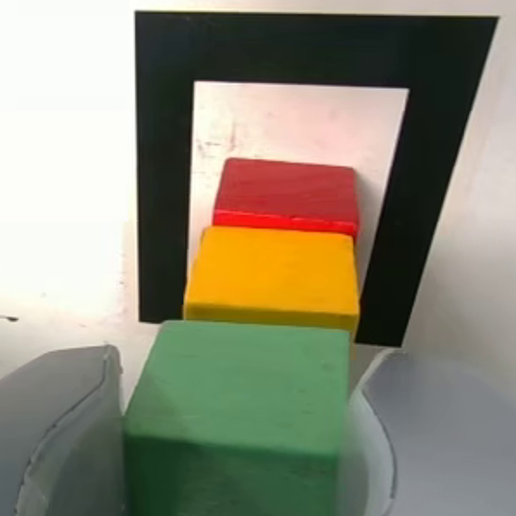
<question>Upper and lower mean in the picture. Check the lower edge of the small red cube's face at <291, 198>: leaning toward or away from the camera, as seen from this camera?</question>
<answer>toward the camera</answer>
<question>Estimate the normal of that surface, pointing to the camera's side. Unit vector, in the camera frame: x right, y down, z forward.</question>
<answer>x=0.11, y=-0.87, z=-0.48</answer>
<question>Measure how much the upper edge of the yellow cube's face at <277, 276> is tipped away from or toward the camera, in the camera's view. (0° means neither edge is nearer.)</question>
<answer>61° away from the camera</answer>
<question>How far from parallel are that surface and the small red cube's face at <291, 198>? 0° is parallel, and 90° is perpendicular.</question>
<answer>3°</answer>
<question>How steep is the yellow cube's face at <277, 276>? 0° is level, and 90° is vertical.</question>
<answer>89°</answer>
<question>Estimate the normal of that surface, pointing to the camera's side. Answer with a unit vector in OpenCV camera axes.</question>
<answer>x=0.07, y=-0.89, z=-0.46</answer>
